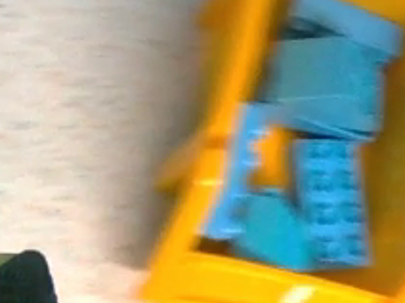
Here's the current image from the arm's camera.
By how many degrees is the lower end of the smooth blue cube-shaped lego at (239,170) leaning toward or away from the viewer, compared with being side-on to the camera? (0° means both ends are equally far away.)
Toward by 18°.
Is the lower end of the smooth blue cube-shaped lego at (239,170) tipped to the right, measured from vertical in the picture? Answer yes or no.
No.
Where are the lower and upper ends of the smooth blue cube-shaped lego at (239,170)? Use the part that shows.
(219,240) and (257,103)
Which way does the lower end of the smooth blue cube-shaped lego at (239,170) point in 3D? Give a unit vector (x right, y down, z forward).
x=-0.26, y=0.91, z=-0.32
